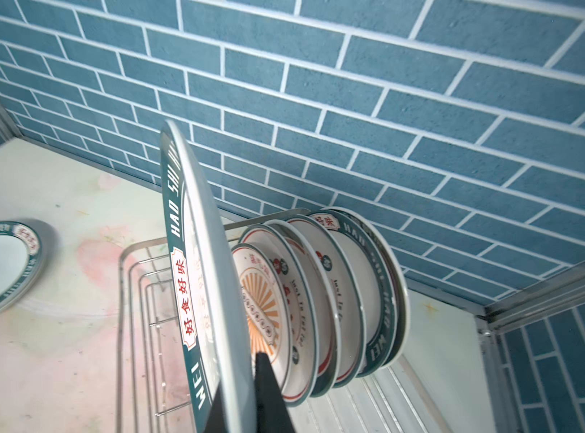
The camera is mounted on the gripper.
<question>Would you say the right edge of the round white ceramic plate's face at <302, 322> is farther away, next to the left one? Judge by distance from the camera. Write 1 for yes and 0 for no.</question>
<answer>0</answer>
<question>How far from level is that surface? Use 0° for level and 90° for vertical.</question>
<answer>64 deg</answer>
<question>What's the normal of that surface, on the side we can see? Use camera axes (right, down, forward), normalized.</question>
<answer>(-0.69, -0.11, -0.72)</answer>
